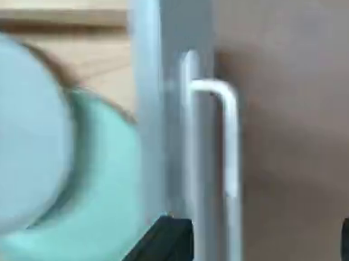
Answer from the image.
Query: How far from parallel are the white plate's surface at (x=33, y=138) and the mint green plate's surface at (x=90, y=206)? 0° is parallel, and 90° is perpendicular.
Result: 4 degrees
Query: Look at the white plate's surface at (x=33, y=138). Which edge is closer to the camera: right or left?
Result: the right edge
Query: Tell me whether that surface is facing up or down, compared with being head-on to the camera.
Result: down
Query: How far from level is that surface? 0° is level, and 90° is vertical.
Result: 5 degrees
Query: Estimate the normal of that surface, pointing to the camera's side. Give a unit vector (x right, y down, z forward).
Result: (-0.24, 0.15, -0.96)
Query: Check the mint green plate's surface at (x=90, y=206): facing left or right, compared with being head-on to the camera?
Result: left
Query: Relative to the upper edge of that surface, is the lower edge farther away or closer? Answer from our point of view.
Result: farther away
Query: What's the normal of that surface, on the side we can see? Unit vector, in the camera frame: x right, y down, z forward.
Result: (-0.30, 0.16, -0.94)
